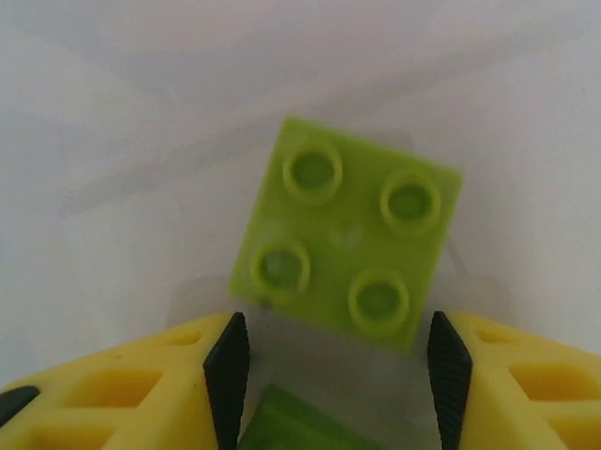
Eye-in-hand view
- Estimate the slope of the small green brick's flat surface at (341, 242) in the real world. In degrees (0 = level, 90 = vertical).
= 2 degrees
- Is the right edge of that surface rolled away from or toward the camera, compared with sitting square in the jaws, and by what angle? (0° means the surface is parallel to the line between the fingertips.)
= 2 degrees toward
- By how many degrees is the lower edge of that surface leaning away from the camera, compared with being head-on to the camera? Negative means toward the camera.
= 7
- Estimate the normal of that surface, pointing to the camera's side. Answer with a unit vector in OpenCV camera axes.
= x=-0.12, y=0.08, z=-0.99
